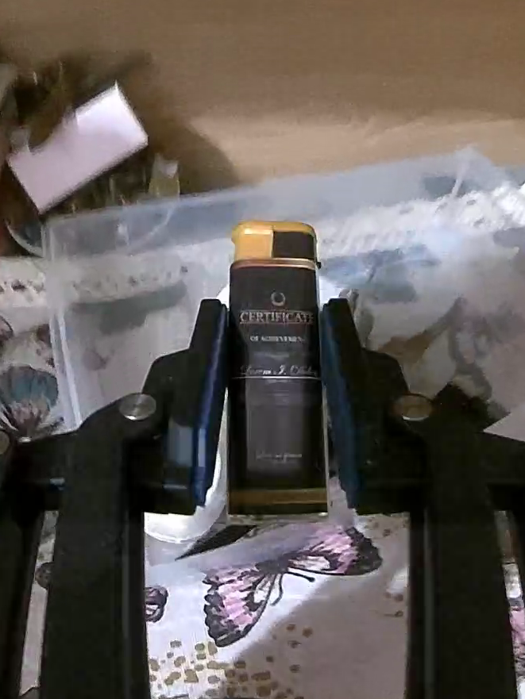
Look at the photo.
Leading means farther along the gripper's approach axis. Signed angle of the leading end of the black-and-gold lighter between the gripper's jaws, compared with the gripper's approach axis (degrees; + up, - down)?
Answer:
40
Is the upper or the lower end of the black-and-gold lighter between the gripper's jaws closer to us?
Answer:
Lower
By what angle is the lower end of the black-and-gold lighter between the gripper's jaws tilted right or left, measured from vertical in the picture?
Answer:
1 degree left
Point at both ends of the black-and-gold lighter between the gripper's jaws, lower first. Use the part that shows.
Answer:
(272, 517) and (275, 221)
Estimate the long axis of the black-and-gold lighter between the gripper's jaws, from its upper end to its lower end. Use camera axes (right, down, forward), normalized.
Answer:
x=-0.02, y=0.96, z=-0.28
